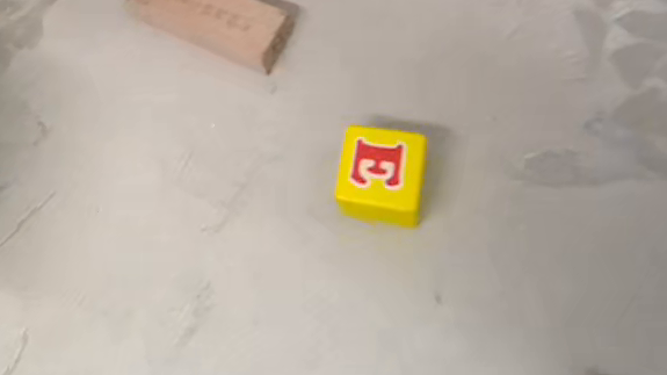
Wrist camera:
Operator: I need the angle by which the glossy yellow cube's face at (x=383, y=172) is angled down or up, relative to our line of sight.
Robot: 19 degrees up
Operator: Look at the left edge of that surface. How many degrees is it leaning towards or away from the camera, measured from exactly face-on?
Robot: 4 degrees away
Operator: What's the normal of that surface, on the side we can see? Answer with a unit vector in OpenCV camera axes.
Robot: (-0.12, -0.31, -0.94)
